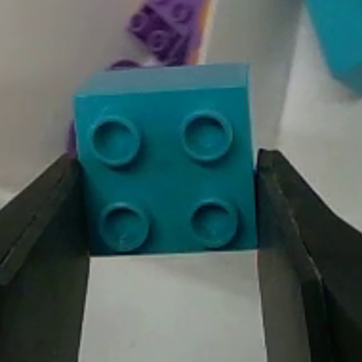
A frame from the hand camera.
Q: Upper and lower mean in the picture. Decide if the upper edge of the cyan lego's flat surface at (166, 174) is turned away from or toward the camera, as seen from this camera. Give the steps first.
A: Normal (right, down, forward): x=-0.05, y=0.29, z=-0.96
Result: Toward.
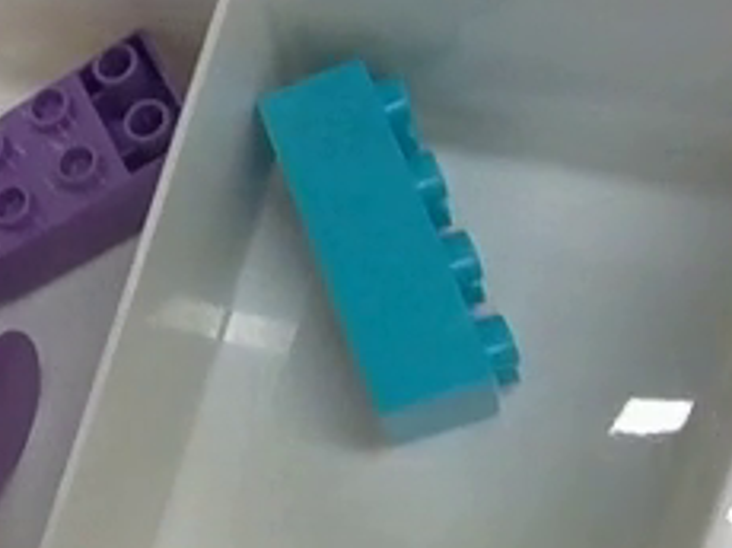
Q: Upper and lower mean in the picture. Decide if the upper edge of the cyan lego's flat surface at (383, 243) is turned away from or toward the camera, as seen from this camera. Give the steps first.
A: Normal (right, down, forward): x=-0.07, y=-0.26, z=-0.96
Result: Away.
